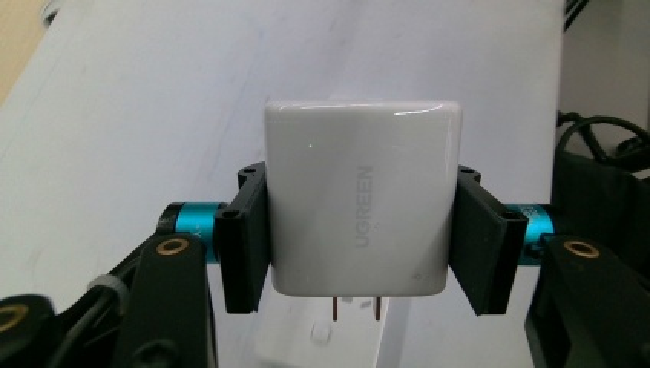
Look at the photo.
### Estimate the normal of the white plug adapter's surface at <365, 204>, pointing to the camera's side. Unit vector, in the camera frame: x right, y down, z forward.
[-0.02, 0.28, -0.96]

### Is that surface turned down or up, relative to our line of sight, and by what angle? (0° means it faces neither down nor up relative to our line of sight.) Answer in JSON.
{"direction": "down", "degrees": 20}

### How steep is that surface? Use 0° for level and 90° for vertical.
35°

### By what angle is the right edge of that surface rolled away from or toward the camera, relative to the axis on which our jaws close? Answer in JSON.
{"direction": "toward", "degrees": 1}

